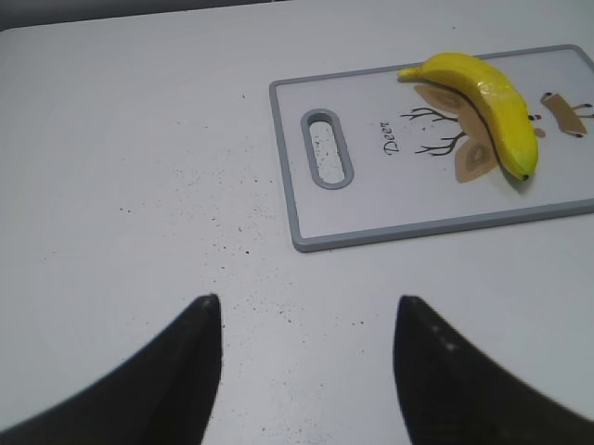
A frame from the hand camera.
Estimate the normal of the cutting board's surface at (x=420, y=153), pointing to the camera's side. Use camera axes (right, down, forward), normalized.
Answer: (-0.06, -0.56, -0.82)
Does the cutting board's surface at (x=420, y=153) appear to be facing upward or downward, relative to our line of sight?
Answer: up
